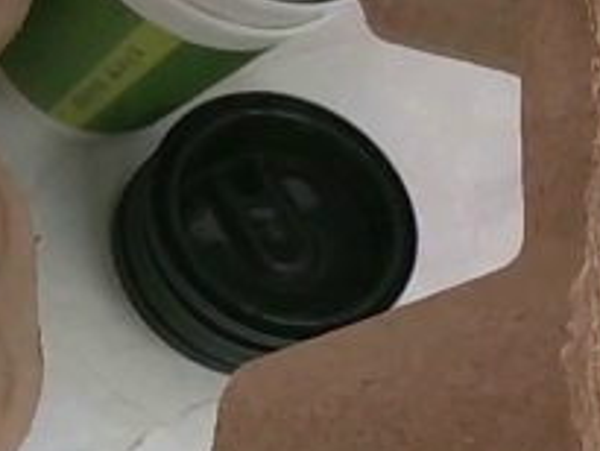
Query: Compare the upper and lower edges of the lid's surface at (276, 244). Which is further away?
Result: The upper edge.
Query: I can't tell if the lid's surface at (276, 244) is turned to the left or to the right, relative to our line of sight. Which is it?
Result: Right.
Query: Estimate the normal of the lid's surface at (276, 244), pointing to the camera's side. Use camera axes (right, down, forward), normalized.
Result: [0.34, -0.41, -0.84]
